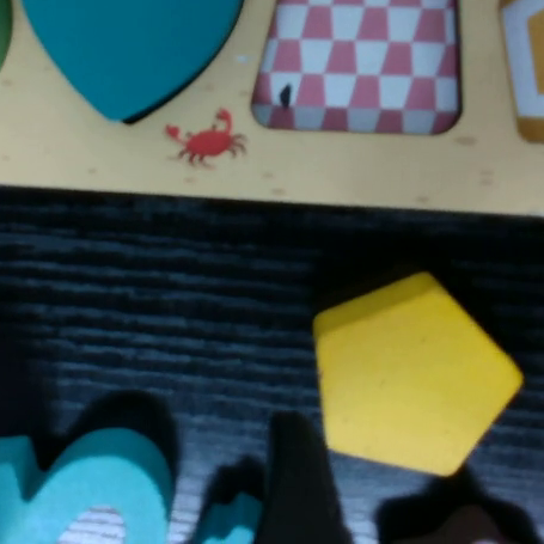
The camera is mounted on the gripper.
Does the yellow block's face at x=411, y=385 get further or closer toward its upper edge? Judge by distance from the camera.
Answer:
Closer.
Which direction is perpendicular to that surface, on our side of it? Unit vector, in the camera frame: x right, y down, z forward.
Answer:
[-0.01, 0.26, -0.96]
